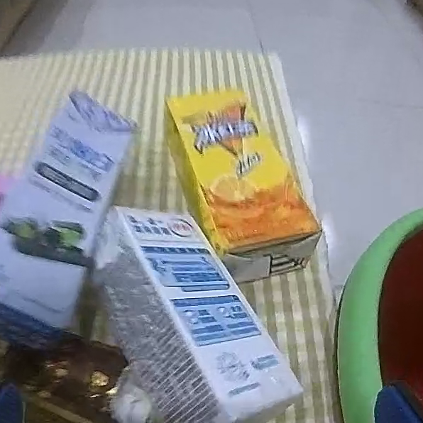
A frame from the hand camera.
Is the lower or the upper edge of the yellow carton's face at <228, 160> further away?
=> Upper
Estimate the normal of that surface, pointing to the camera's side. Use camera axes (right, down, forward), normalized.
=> x=0.06, y=-0.60, z=-0.80
